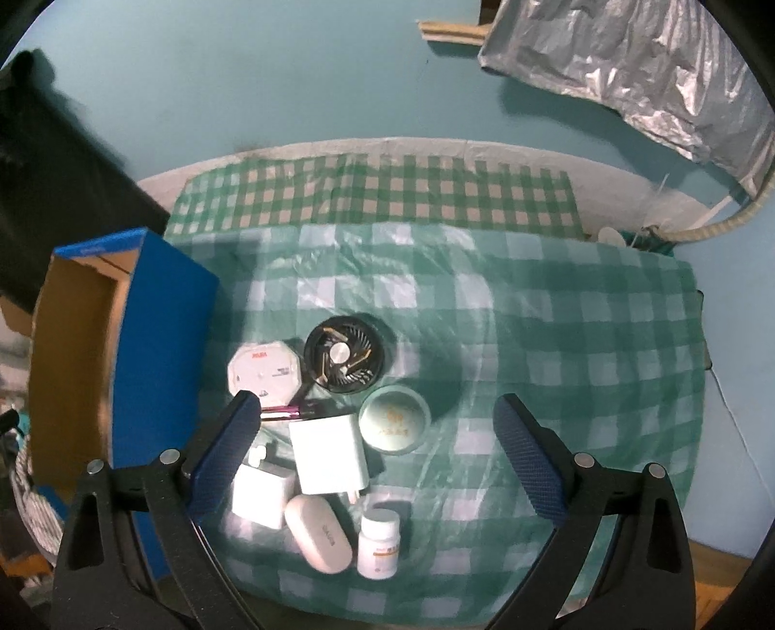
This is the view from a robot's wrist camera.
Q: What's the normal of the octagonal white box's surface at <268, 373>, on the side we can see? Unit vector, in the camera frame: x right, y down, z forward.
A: (-0.06, -0.26, -0.96)
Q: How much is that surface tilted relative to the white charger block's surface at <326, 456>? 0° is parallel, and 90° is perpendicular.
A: 2°
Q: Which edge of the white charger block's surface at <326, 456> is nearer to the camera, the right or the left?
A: the right edge
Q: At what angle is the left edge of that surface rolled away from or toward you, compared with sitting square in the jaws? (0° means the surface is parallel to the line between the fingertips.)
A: away from me by 7°
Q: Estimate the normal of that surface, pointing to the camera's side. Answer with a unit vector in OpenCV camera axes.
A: (-0.08, -0.24, -0.97)
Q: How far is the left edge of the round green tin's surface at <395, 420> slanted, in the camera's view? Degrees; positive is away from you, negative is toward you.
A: 1
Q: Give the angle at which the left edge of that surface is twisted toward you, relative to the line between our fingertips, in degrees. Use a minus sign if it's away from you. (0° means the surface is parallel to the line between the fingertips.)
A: -5
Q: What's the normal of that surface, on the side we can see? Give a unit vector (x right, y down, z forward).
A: (-0.05, -0.22, -0.97)
